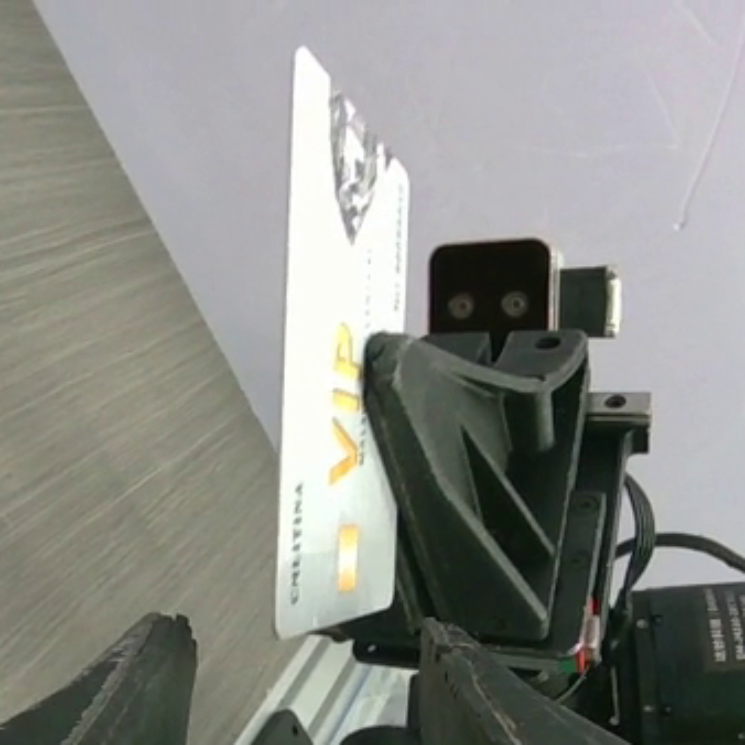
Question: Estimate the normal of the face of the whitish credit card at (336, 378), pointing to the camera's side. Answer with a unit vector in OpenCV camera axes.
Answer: [0.93, 0.00, -0.36]

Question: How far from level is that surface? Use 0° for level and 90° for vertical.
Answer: 23°

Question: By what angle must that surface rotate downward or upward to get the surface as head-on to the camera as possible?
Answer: Turn it 1° down

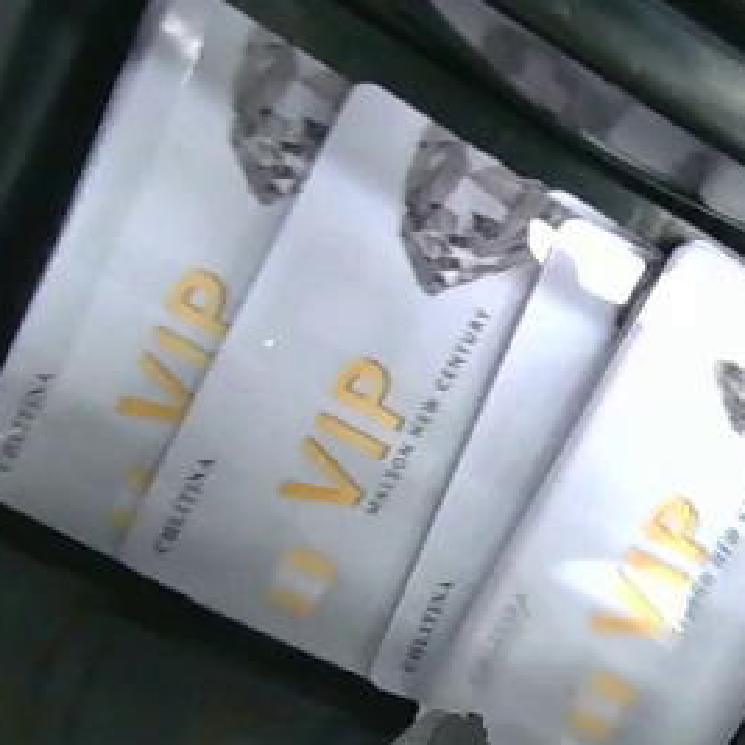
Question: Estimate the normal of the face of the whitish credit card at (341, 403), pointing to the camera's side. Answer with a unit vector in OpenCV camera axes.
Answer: [-0.14, 0.14, -0.98]

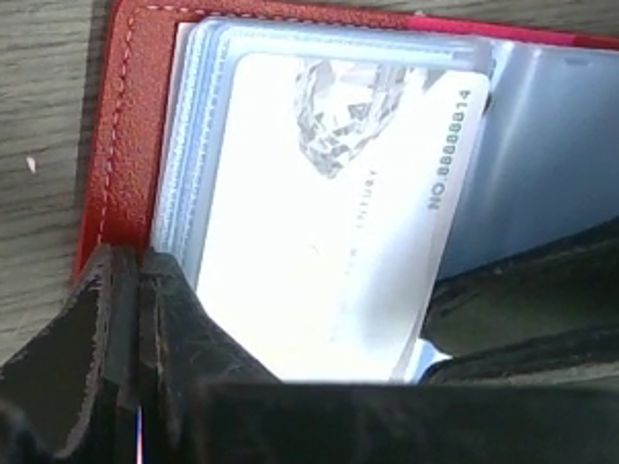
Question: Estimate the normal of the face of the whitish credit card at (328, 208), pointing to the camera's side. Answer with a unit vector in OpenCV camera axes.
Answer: [0.44, 0.39, -0.81]

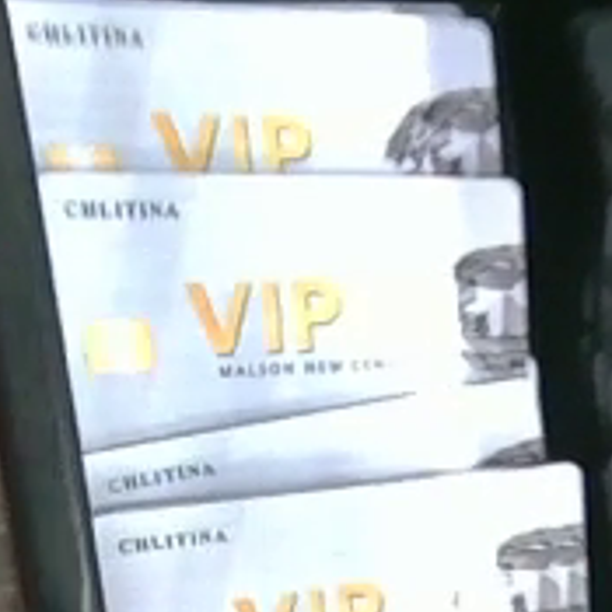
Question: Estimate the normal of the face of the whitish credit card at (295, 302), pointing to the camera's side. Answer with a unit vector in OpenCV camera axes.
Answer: [0.24, -0.15, -0.96]

